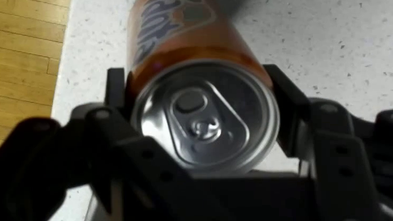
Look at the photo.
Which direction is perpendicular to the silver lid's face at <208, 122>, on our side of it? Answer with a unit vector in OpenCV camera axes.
(0.15, 0.36, -0.92)
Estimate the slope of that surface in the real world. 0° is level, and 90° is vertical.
12°.
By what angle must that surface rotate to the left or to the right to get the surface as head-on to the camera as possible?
Turn it 11° left.
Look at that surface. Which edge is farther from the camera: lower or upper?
Lower.
